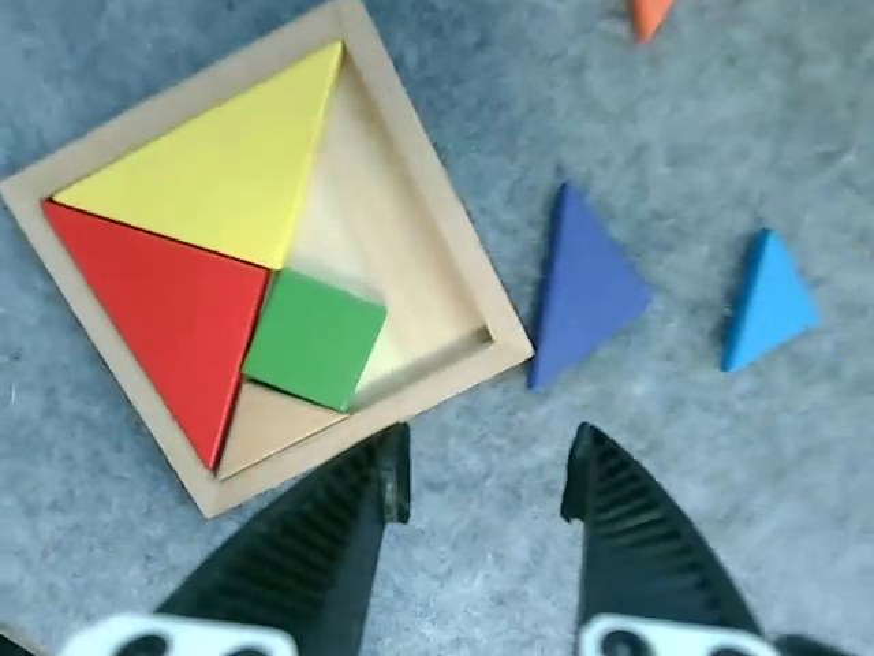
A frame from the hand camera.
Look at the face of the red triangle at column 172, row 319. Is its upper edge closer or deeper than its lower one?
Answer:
Closer.
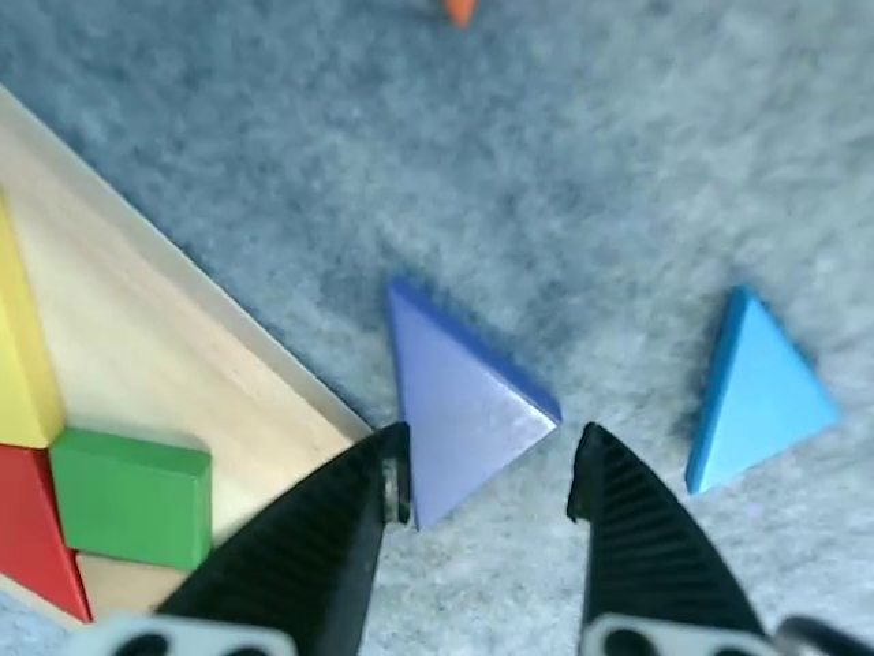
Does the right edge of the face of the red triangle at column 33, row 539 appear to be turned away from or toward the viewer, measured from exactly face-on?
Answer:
Toward.
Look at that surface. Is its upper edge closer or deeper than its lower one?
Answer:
Closer.
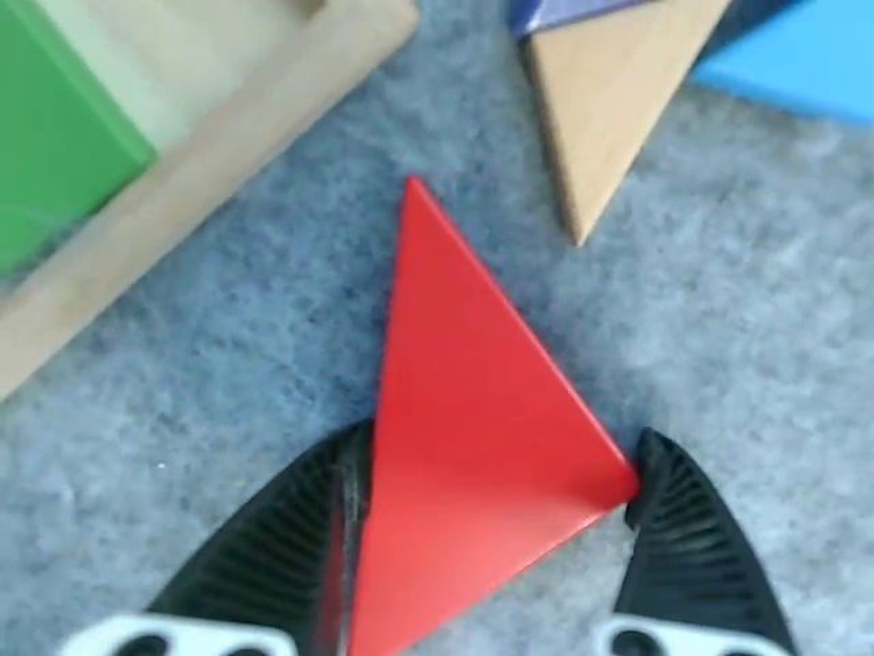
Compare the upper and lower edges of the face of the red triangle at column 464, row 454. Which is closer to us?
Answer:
Upper.
